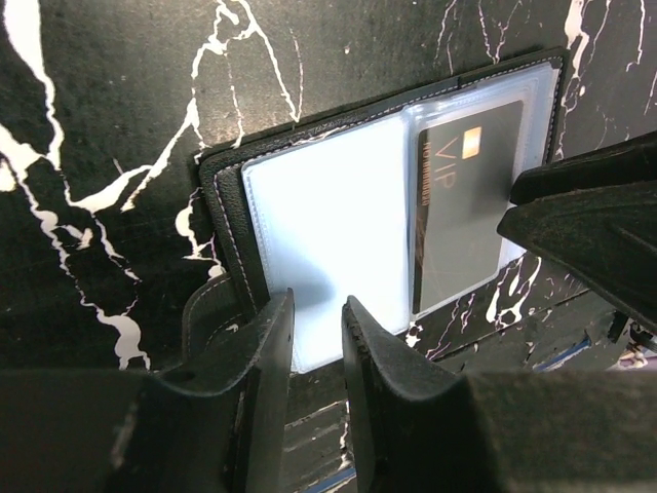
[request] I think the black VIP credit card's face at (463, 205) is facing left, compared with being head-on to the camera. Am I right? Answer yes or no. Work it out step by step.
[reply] Normal (right, down, forward): (0.46, 0.46, -0.76)
Result: no
